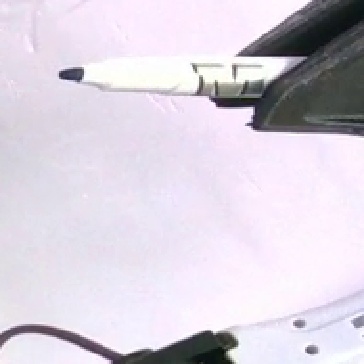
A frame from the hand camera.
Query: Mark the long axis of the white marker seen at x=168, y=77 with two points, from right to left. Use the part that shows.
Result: x=294, y=78 and x=59, y=74
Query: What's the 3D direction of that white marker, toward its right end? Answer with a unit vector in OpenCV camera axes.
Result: (0.74, 0.08, 0.67)
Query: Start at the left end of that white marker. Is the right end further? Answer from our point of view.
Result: yep
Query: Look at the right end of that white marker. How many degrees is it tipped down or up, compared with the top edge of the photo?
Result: down by 1 deg
